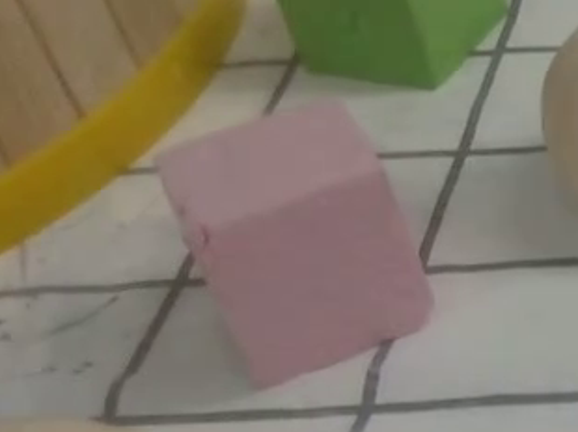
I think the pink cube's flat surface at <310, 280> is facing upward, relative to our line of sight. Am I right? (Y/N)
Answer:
N
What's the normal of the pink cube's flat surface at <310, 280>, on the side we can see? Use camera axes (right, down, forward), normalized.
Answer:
(0.23, 0.48, -0.85)
